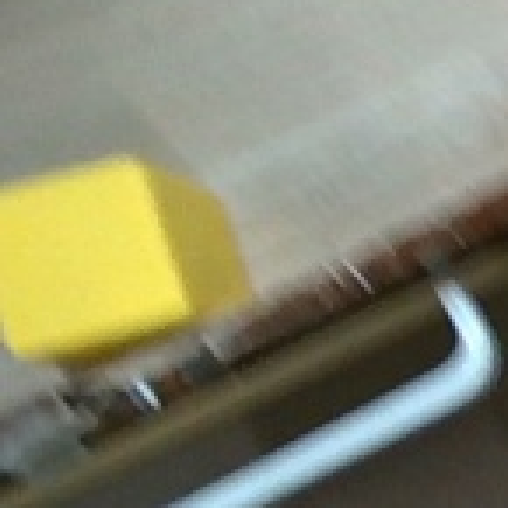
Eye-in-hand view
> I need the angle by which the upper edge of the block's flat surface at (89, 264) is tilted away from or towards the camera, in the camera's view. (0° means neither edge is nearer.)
away by 16 degrees
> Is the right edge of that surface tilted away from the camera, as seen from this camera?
no
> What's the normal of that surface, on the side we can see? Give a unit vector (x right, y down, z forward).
[-0.40, -0.26, -0.88]
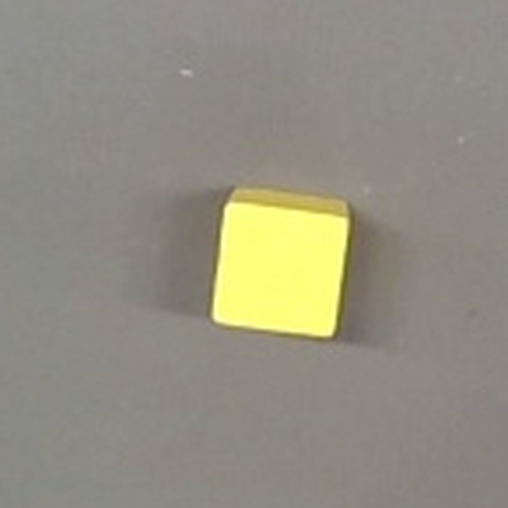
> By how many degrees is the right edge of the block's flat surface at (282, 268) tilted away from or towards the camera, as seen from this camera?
towards by 3 degrees
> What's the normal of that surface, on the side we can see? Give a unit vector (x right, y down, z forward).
[-0.07, 0.20, -0.98]
